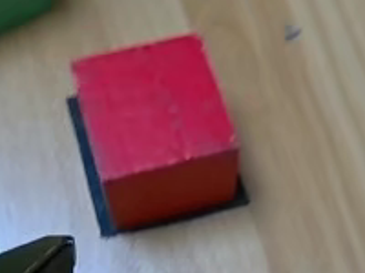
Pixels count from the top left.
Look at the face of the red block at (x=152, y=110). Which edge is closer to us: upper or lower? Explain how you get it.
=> Normal (right, down, forward): [-0.01, -0.45, -0.89]
Result: the lower edge
